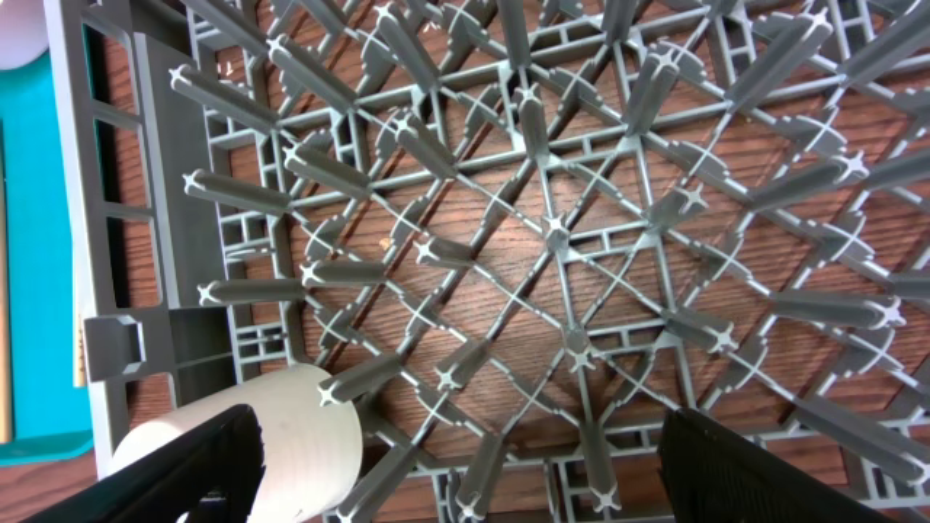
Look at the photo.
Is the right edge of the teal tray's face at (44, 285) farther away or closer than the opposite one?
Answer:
closer
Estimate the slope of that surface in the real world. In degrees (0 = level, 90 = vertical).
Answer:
1 deg
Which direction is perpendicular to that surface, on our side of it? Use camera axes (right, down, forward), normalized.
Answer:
x=-0.19, y=-0.03, z=-0.98
